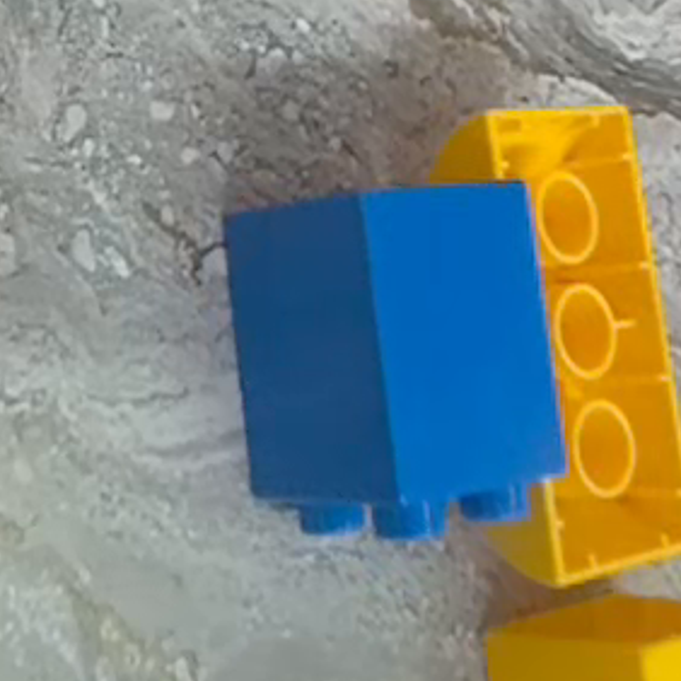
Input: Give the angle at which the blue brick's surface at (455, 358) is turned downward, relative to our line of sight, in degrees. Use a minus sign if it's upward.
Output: -4
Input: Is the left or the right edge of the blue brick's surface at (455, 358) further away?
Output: Right
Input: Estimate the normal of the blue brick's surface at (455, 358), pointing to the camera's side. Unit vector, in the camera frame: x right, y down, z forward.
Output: [0.61, -0.05, -0.79]
